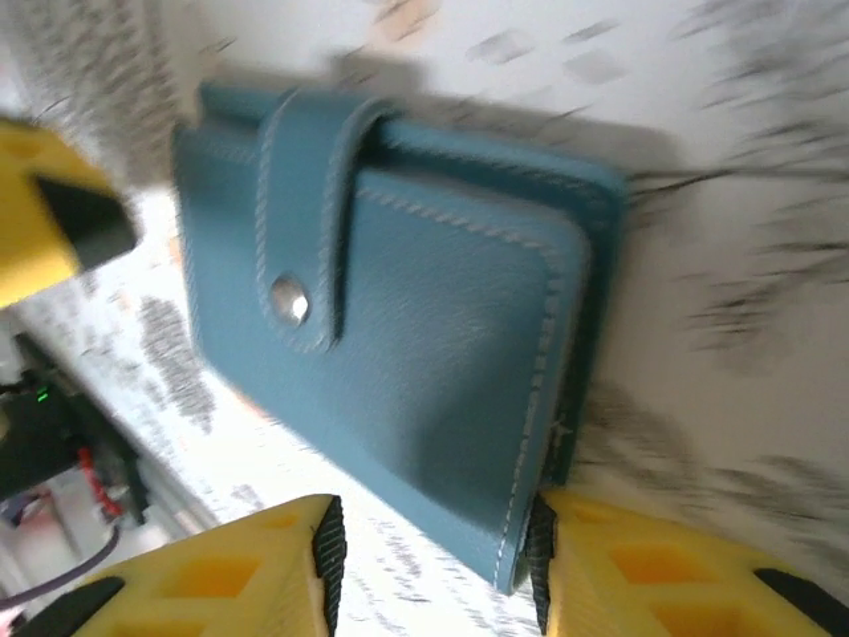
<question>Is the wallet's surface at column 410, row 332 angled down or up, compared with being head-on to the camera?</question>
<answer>down</answer>
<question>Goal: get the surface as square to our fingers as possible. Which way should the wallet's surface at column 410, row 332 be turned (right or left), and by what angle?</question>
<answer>turn it right by 40°</answer>
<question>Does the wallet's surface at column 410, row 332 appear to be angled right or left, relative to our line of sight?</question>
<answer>left</answer>
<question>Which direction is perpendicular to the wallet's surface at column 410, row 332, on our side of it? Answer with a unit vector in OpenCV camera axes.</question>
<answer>(-0.64, 0.31, -0.70)</answer>
